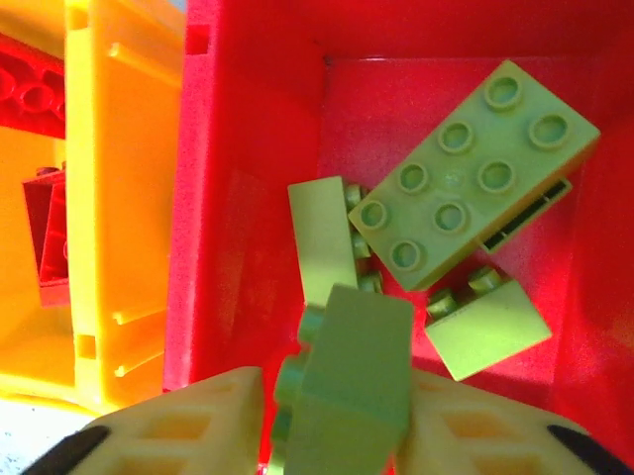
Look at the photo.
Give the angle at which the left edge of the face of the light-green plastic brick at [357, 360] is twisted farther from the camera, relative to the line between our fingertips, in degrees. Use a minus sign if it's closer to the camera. -5
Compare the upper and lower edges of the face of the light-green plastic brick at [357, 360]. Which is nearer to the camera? the lower edge
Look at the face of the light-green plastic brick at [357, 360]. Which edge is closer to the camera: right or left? the left edge
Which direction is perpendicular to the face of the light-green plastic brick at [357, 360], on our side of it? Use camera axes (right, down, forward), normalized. (0.07, -0.72, -0.69)
